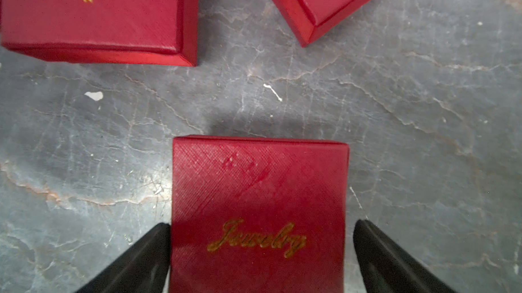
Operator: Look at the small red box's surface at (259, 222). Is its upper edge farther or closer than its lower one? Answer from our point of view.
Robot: closer
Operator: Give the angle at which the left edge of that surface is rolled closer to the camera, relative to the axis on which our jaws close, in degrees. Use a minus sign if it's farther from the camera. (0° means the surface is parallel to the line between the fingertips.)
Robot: 4
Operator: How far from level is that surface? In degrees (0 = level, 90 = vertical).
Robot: 3°
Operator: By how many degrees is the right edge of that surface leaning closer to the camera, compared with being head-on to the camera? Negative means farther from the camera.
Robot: -3
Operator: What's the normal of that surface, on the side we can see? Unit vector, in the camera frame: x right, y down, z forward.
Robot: (0.05, 0.10, -0.99)
